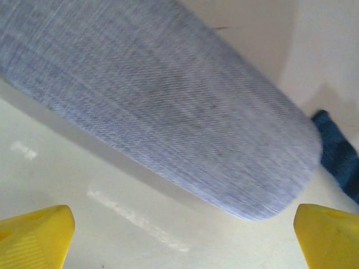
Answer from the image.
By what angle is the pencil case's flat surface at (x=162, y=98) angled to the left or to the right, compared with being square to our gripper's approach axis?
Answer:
12° right
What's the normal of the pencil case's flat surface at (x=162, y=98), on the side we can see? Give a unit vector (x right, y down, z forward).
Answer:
[0.18, 0.20, -0.96]
